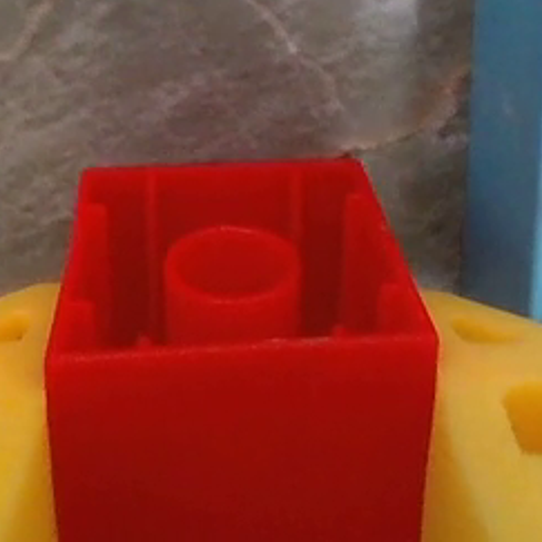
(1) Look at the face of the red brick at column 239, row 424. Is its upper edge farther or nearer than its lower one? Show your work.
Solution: Normal (right, down, forward): x=0.11, y=0.51, z=-0.85
Result: nearer
